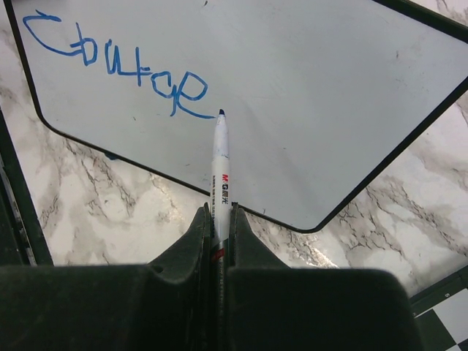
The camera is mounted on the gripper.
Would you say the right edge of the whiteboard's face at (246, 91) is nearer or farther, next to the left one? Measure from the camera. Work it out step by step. Normal (right, down, forward): (-0.28, 0.70, -0.65)
Result: nearer
